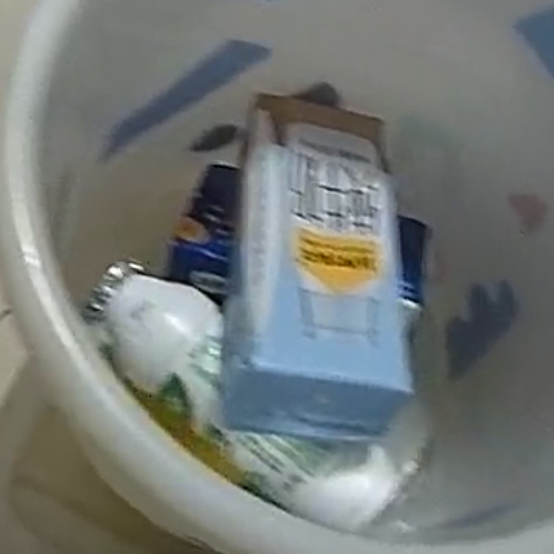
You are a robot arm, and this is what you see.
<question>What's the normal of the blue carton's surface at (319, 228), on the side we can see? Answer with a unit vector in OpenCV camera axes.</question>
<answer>x=0.26, y=-0.61, z=-0.75</answer>
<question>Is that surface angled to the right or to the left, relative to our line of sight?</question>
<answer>to the right</answer>
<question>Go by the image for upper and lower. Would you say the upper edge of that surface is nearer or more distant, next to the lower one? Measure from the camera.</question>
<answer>more distant</answer>
